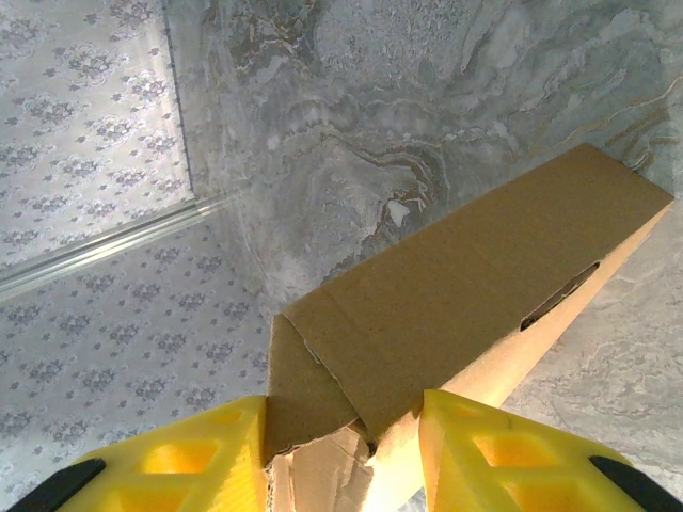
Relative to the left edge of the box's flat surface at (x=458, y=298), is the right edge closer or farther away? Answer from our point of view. farther away
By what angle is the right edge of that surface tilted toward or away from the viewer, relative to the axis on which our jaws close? 6 degrees away from the viewer
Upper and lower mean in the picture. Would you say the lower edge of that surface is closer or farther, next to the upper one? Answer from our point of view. closer
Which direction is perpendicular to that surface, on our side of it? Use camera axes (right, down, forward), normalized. [0.09, -0.64, -0.77]
